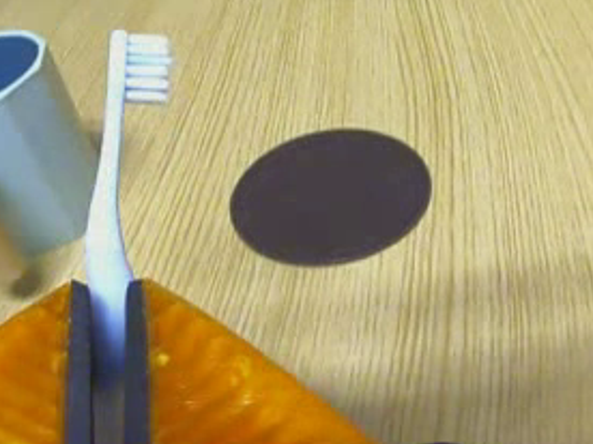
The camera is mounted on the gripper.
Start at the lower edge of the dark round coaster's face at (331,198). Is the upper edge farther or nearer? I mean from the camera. Farther.
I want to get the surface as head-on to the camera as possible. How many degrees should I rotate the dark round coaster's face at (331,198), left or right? Turn it 12° right.
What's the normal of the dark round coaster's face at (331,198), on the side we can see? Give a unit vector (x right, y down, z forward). x=-0.18, y=-0.62, z=-0.76
